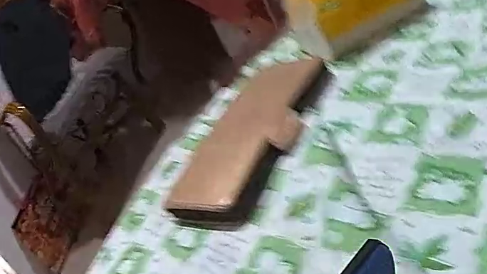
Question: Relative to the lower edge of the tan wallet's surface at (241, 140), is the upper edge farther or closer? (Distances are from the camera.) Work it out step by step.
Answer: Normal (right, down, forward): (-0.50, -0.74, -0.46)
Result: Farther.

